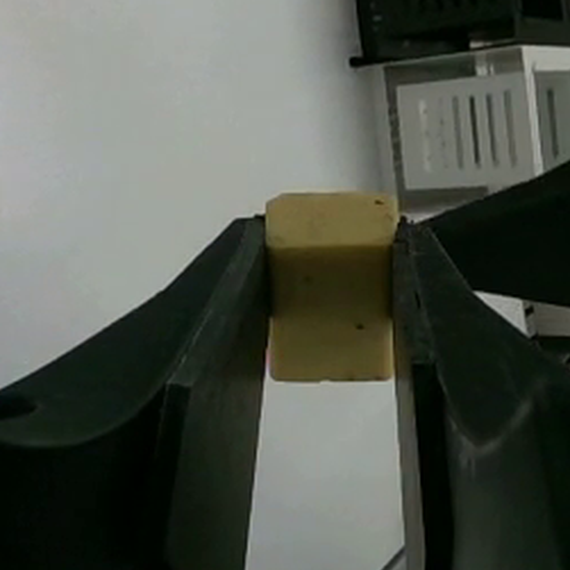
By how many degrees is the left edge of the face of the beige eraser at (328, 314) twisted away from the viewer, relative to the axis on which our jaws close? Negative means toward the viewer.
-7
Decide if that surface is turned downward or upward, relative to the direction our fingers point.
Up
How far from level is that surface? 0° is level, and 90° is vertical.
57°
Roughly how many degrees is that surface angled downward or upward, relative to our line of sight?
41° down
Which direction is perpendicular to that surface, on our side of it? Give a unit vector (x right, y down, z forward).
[0.06, 0.62, -0.78]
